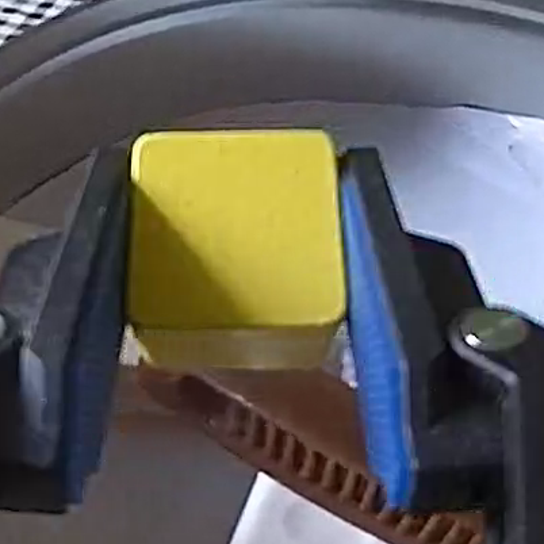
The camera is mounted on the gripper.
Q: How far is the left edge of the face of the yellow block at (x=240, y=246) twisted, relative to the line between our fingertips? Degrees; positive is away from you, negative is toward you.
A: 3
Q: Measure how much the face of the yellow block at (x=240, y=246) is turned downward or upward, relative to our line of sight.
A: Up by 19 degrees.
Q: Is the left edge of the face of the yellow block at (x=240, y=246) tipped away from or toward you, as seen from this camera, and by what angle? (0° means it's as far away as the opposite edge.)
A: Away by 2 degrees.
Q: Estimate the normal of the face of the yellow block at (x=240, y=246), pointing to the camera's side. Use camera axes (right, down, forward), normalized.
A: (0.00, -0.29, -0.96)
